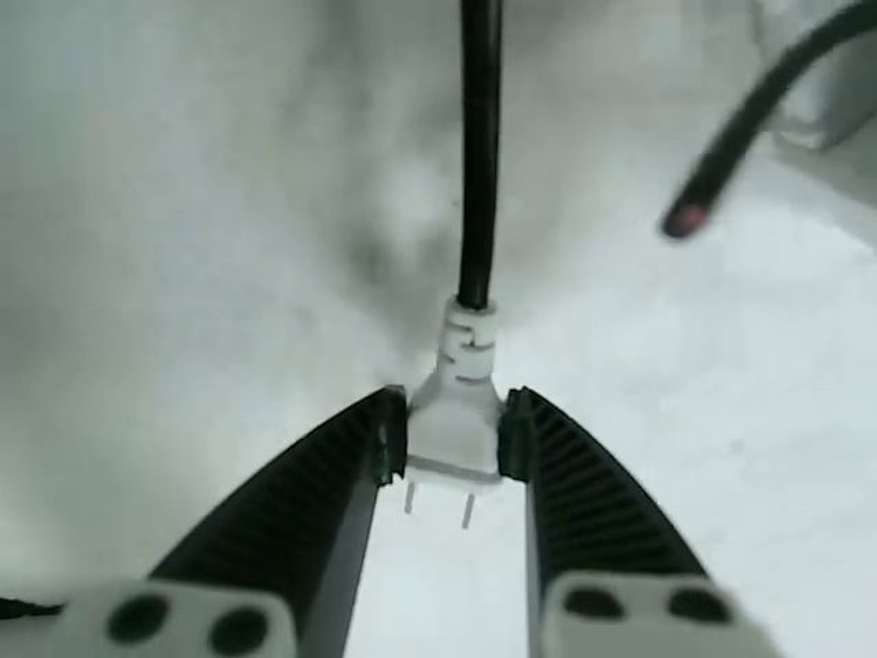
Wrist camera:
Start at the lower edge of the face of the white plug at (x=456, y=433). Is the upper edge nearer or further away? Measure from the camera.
Nearer.

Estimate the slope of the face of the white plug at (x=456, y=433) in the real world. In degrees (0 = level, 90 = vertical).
11°.

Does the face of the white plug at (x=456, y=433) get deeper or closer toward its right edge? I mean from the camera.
Closer.

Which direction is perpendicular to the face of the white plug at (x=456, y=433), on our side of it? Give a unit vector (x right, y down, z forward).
[-0.16, 0.31, -0.94]

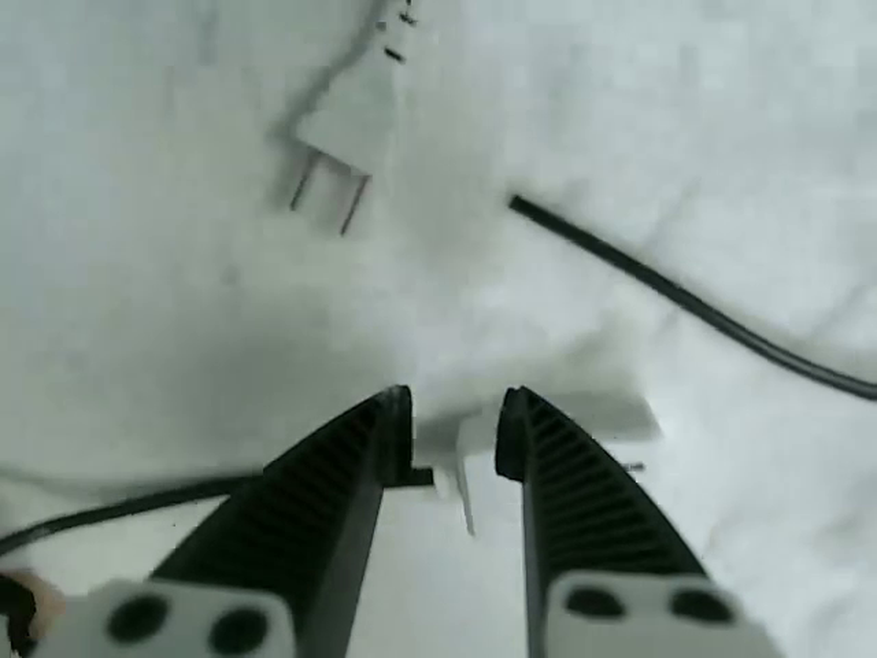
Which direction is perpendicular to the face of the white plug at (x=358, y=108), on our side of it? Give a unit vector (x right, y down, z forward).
[-0.01, 0.32, -0.95]

